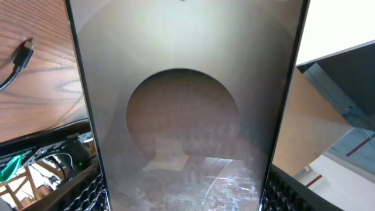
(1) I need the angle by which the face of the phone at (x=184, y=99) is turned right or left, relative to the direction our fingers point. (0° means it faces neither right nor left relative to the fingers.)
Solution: Left by 2°.
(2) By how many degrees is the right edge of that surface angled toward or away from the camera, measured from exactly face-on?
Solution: Toward by 4°.
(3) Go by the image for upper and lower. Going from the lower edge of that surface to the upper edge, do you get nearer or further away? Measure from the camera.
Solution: Nearer.
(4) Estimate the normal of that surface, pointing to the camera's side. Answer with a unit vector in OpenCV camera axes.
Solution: x=-0.05, y=0.36, z=-0.93
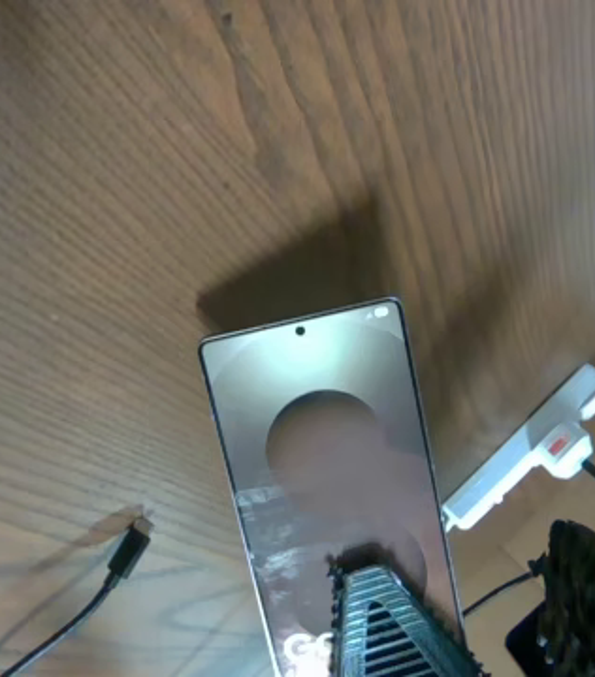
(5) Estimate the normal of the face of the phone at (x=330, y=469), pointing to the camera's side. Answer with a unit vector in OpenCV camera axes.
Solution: x=0.10, y=0.20, z=-0.97
